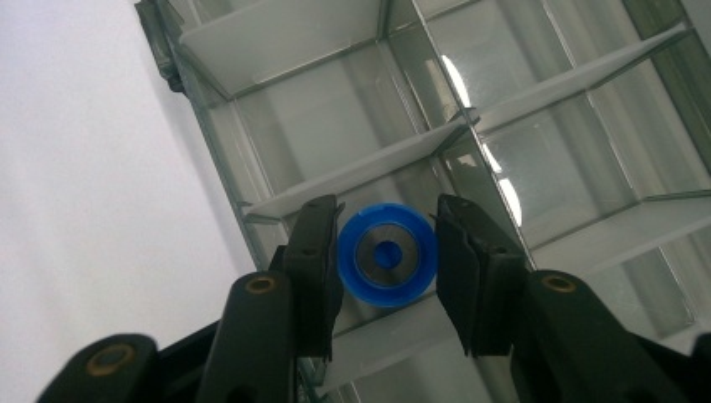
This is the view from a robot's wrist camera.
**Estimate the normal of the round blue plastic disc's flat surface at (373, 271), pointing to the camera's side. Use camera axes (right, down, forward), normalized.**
[-0.02, -0.04, -1.00]

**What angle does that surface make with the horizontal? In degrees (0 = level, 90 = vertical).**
3°

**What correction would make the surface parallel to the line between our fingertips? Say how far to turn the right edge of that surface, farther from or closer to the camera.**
turn it farther from the camera by 2°

